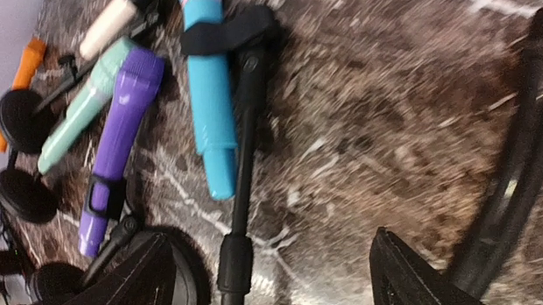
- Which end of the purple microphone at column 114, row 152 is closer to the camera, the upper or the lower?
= The upper end.
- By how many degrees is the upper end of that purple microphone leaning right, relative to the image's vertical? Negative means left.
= 16
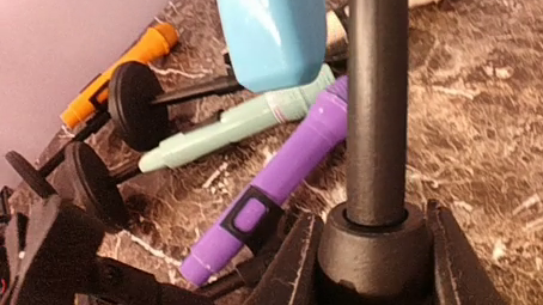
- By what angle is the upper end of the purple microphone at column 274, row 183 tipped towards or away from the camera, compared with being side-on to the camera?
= 4° away from the camera.
